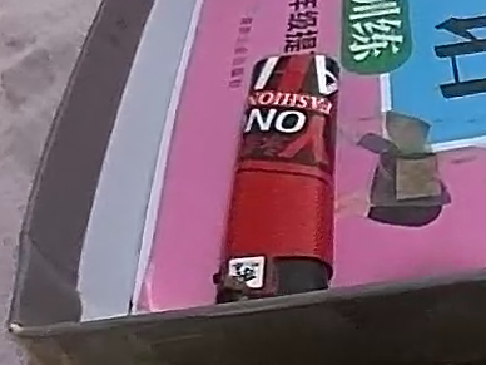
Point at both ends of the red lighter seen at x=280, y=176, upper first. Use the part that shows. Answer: x=293, y=46 and x=273, y=308
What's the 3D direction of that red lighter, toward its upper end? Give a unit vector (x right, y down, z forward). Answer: [0.08, -0.73, 0.68]
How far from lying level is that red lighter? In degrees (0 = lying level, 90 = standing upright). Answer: 2°
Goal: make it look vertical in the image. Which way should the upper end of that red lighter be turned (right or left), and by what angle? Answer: turn it 4° left
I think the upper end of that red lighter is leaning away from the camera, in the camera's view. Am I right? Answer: yes
